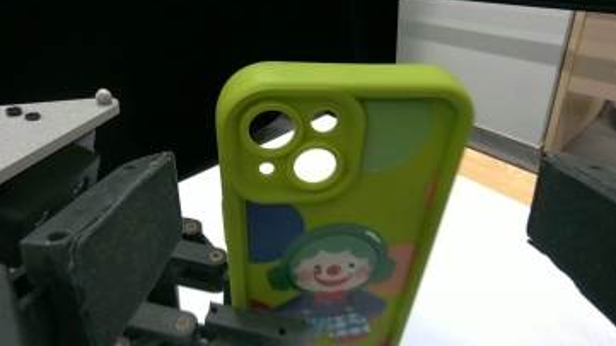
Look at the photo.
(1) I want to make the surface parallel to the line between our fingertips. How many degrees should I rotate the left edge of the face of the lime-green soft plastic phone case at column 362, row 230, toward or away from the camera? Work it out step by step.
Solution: Normal (right, down, forward): x=0.09, y=0.60, z=-0.79
Line between the fingertips: x=1.00, y=0.01, z=-0.02
Result: turn it away from the camera by 6 degrees
